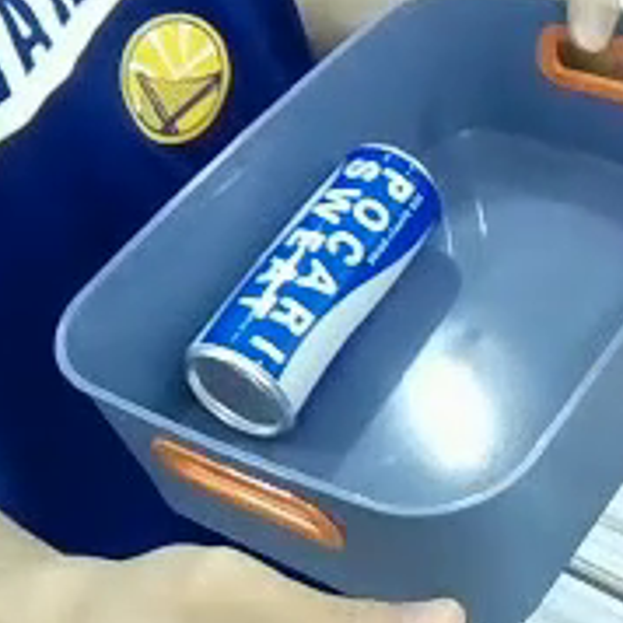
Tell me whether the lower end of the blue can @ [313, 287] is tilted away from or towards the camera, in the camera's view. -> towards the camera
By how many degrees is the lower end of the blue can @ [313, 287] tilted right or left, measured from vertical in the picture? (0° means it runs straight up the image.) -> left by 38°
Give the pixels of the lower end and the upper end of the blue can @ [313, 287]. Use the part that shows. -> [214, 416] and [414, 159]
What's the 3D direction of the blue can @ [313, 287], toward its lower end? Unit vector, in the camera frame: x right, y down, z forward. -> [-0.52, 0.70, -0.49]
